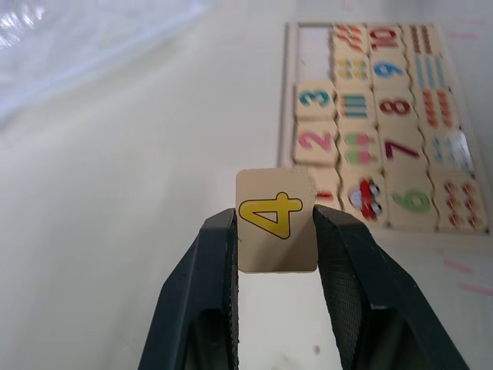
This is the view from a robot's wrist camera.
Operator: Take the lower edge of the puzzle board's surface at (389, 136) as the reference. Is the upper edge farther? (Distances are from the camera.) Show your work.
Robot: Normal (right, down, forward): x=-0.06, y=-0.44, z=-0.89
Result: yes
